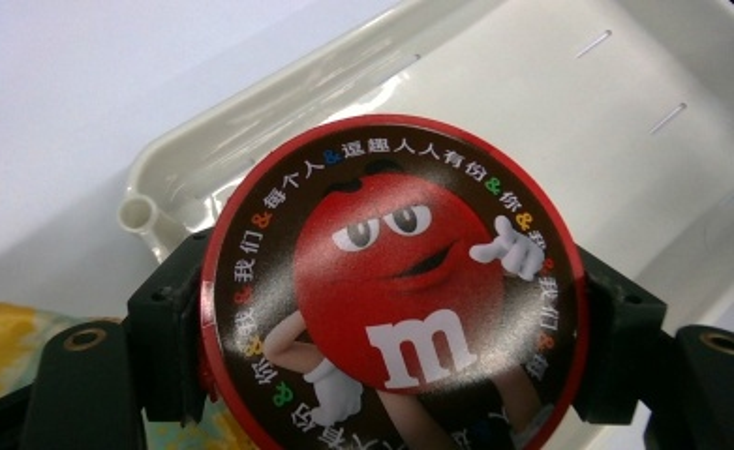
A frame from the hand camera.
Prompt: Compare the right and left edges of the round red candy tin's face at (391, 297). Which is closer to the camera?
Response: left

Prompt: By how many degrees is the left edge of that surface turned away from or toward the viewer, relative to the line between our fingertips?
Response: toward by 4 deg

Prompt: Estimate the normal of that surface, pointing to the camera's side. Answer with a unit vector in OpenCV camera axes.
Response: (0.14, -0.22, -0.97)

